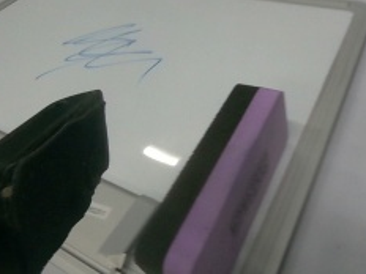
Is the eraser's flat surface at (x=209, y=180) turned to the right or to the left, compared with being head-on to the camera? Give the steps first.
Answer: Normal (right, down, forward): x=-0.23, y=-0.58, z=-0.78
Result: Left
